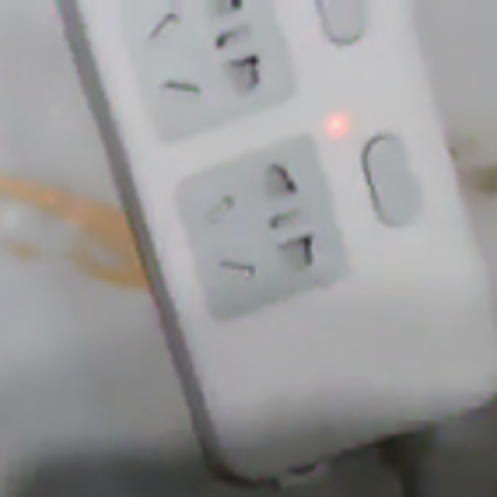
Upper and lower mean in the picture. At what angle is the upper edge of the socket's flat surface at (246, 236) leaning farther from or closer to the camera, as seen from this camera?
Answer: closer to the camera by 2 degrees
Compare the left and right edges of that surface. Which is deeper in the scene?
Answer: the right edge
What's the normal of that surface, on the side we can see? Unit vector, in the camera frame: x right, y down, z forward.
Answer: (0.19, 0.03, -0.98)
